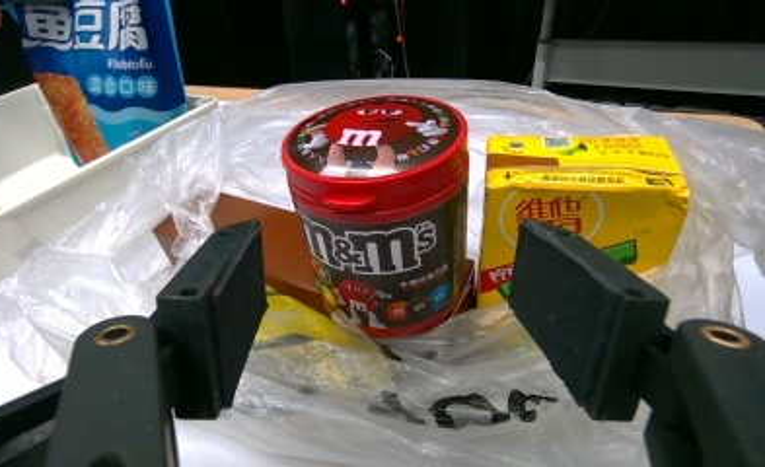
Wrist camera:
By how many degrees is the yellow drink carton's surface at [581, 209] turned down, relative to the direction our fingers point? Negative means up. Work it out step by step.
Normal (right, down, forward): [-0.24, 0.59, -0.77]
Fingers: [-0.07, -0.31, 0.95]
Result: 20
